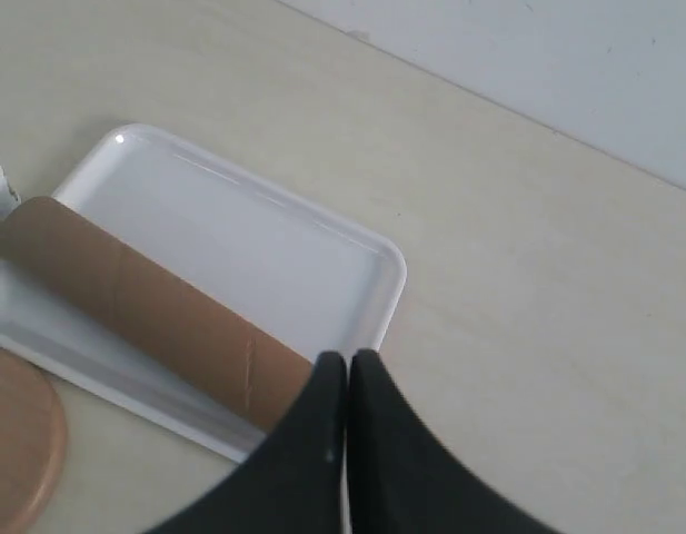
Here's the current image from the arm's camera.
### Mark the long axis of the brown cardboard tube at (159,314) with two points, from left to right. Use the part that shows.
(10,213) and (291,404)

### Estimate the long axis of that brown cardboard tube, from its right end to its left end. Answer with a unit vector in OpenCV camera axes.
x=-0.84, y=-0.54, z=0.09

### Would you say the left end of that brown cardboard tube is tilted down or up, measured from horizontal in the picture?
up

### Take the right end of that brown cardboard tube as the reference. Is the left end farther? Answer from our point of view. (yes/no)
yes

